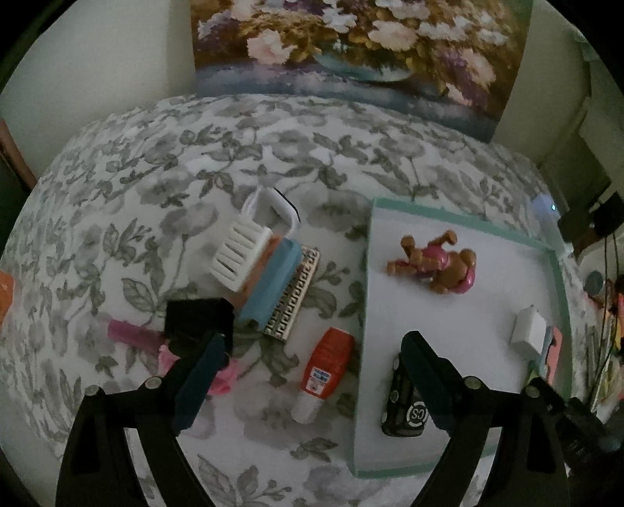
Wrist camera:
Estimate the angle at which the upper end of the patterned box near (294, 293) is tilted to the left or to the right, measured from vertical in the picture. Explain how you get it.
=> Ends: upper (314, 247); lower (274, 338)
Result: Right by 24 degrees.
